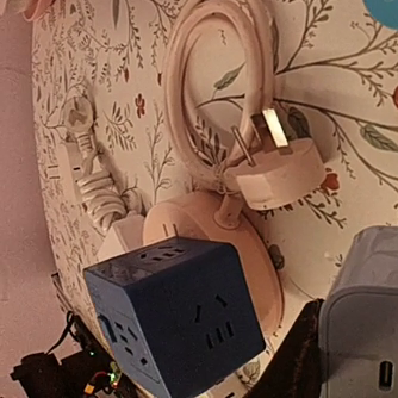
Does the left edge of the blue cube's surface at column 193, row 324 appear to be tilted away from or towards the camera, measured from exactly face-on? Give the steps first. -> Normal (right, down, forward): (0.52, -0.05, -0.85)
Result: Towards
